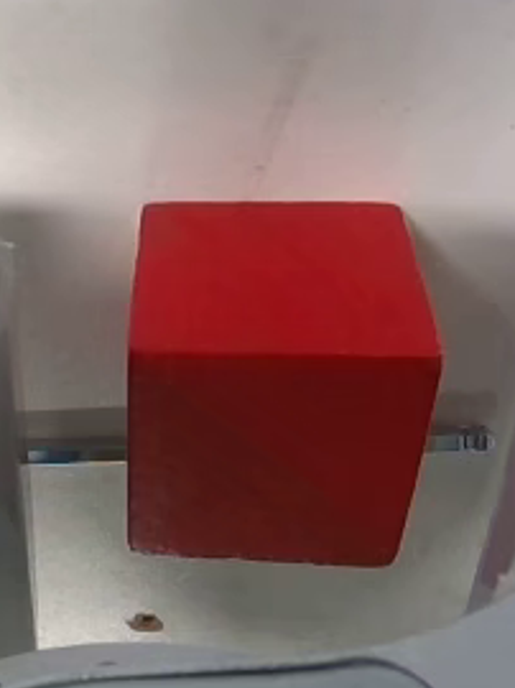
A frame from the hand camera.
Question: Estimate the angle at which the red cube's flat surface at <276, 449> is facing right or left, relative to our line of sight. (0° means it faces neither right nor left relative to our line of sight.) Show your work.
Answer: Normal (right, down, forward): (0.08, 0.41, -0.91)
Result: right by 6 deg

